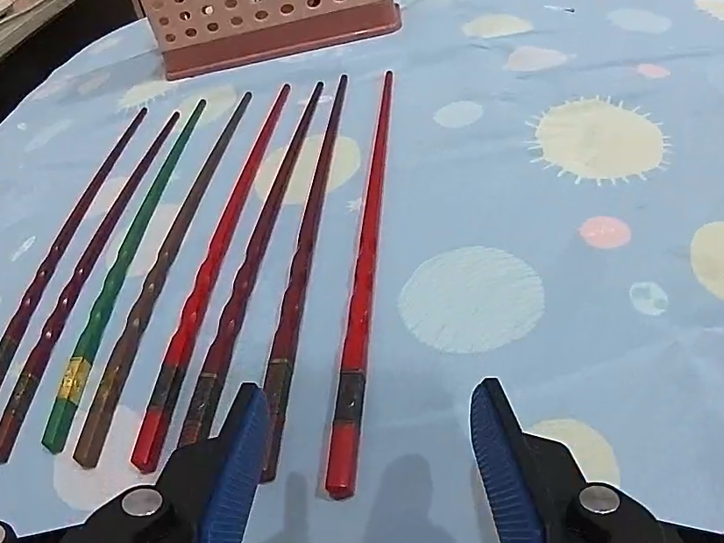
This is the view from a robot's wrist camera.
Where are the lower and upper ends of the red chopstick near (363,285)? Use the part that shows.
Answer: (337,498) and (389,71)
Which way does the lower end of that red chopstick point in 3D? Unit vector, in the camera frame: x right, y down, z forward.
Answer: (-0.09, 0.73, -0.68)
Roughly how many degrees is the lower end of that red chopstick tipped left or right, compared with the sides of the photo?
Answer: 7 degrees left
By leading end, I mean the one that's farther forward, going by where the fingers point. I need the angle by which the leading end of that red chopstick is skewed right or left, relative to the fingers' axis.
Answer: 5 degrees right
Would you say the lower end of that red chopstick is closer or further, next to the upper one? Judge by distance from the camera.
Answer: closer
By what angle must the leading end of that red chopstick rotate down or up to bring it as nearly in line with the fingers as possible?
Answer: turn it 31 degrees down
